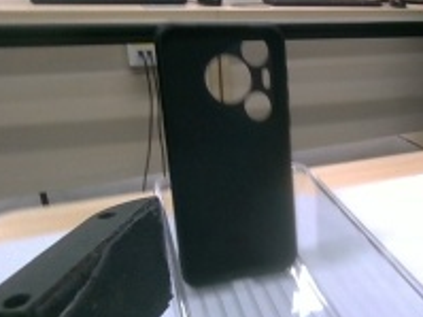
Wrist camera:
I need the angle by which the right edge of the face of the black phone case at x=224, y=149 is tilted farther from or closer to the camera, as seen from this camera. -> Farther from the camera by 9 deg
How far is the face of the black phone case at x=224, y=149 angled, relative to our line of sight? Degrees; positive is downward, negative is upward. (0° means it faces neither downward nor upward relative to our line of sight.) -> 9
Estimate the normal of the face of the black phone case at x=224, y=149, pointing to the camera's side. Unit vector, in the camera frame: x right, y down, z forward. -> [0.13, 0.17, -0.98]
